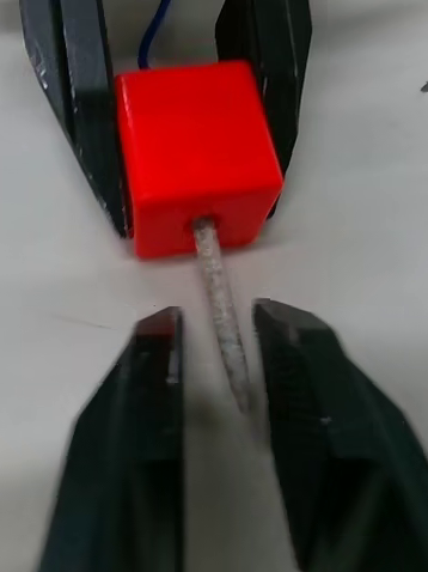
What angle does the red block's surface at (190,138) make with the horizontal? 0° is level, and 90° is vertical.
4°

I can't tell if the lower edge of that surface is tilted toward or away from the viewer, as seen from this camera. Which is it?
toward

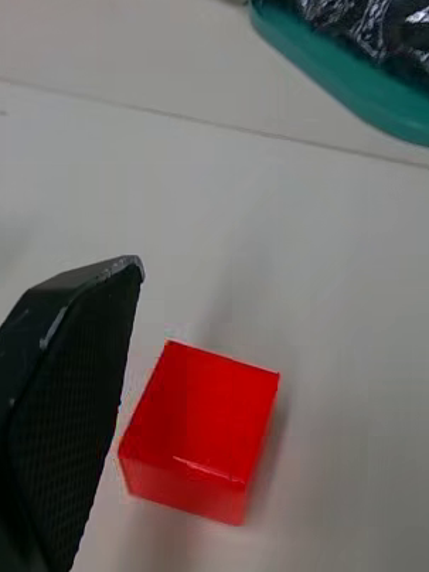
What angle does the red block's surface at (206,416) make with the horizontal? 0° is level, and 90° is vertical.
7°

